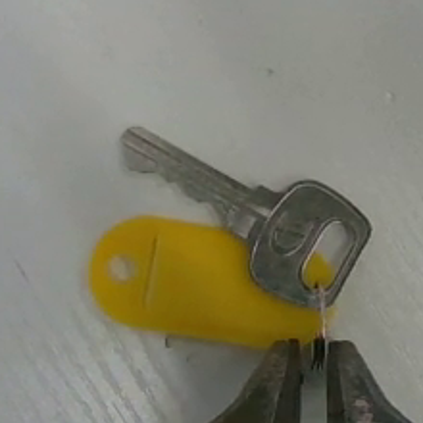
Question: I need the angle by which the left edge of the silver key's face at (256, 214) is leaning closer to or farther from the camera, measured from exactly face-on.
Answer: 1 deg farther from the camera

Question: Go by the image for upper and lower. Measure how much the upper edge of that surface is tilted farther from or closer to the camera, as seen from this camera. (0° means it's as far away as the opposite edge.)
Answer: 6 deg farther from the camera

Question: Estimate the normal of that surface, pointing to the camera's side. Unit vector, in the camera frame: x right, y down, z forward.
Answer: [-0.07, -0.12, -0.99]

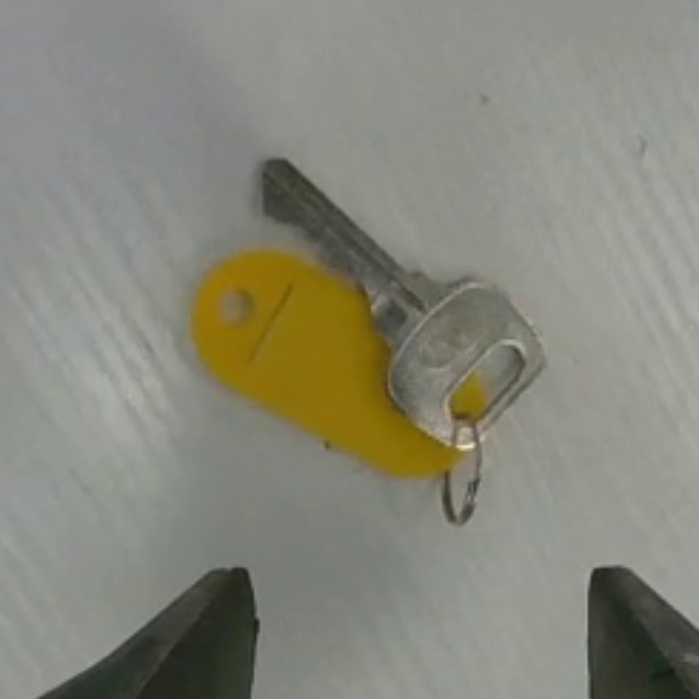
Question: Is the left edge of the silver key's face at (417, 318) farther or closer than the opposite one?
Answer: closer

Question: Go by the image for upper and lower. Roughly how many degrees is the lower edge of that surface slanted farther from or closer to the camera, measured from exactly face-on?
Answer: 3 deg farther from the camera

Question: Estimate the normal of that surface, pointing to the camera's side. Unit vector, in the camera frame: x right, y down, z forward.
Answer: [0.08, 0.08, -0.99]

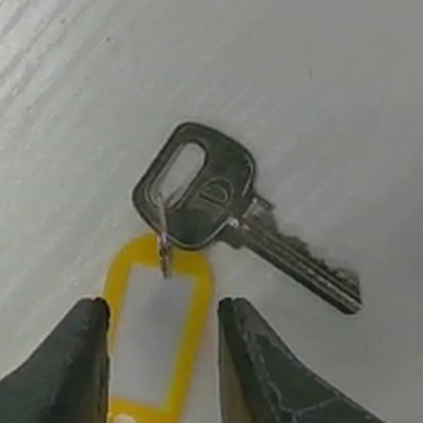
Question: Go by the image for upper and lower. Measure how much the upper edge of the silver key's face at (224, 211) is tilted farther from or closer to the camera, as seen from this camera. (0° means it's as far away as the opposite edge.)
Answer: 6 deg closer to the camera

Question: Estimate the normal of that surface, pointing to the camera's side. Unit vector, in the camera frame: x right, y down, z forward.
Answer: [-0.02, 0.11, -0.99]

